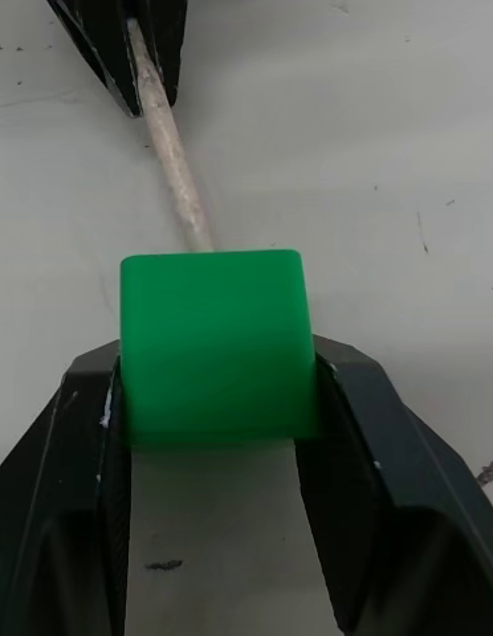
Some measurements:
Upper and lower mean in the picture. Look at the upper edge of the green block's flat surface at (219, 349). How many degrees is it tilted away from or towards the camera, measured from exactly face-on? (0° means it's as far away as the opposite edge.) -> Away from the camera by 10 degrees.
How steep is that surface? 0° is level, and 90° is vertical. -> 6 degrees.
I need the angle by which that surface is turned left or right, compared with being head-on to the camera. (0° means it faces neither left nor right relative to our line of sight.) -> Right by 4 degrees.
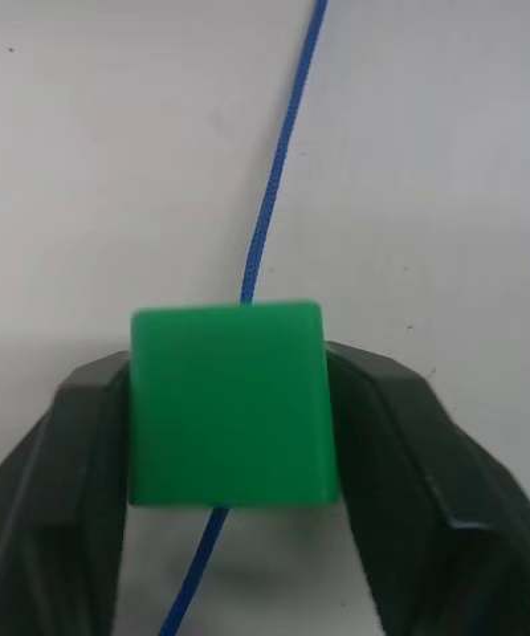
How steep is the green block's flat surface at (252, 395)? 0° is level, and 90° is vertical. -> 6 degrees.
